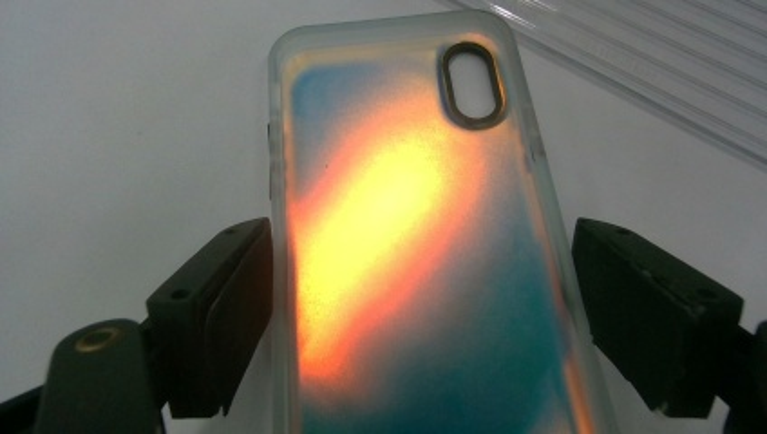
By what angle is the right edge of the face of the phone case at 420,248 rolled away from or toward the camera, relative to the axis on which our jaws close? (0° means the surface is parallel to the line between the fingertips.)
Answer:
0°
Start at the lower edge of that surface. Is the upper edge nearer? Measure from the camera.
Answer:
no
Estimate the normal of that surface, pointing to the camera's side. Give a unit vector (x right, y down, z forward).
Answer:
(0.00, -0.31, -0.95)
